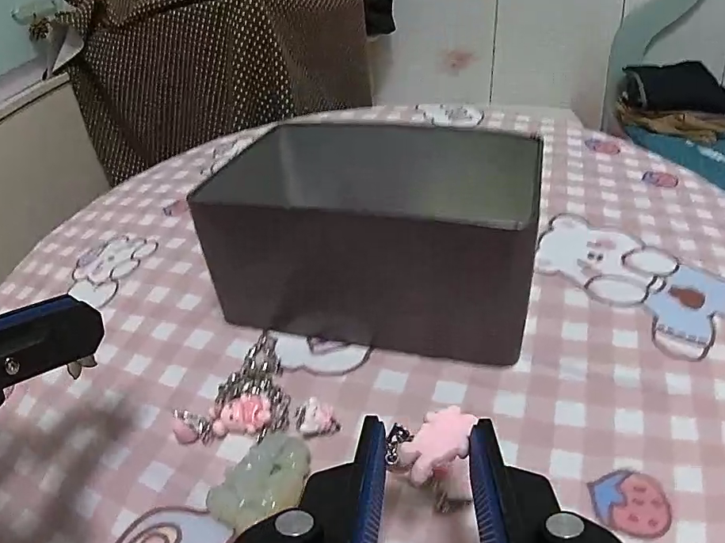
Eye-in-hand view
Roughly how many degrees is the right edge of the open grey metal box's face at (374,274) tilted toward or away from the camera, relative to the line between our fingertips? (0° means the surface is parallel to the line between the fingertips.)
toward the camera by 13°
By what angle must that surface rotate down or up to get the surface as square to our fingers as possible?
turn it up by 26°
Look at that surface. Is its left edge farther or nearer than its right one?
farther
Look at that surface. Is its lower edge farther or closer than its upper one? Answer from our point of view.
farther
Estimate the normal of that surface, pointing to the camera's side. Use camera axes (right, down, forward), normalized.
(-0.32, 0.58, -0.75)
